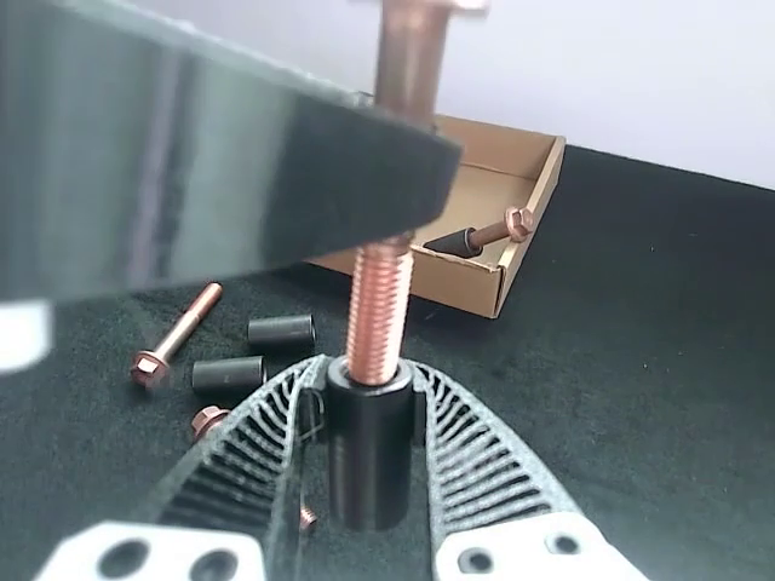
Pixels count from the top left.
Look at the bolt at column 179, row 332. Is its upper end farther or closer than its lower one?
Farther

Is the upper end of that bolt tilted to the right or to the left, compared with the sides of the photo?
Right

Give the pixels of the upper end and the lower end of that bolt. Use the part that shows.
column 218, row 284 and column 137, row 383

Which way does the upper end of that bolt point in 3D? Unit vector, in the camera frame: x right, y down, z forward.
x=0.24, y=-0.60, z=0.77

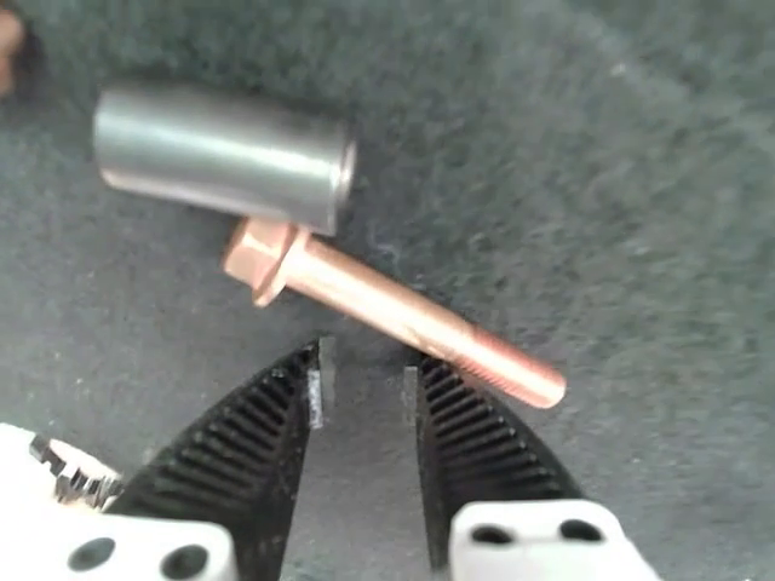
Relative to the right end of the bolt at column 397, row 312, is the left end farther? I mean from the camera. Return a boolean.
False

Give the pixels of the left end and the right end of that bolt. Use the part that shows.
column 235, row 232 and column 564, row 395

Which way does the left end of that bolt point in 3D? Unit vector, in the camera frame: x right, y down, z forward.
x=-0.86, y=-0.44, z=-0.27

